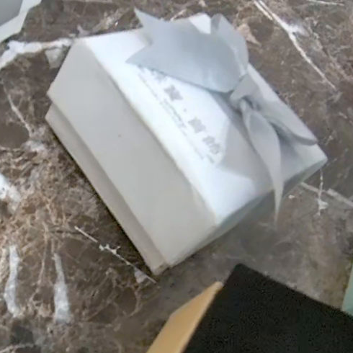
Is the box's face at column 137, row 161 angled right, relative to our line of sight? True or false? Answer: False
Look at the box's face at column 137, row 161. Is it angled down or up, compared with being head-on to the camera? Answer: Down
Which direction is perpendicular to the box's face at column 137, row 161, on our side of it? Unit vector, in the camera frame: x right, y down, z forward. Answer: x=-0.53, y=0.22, z=-0.82
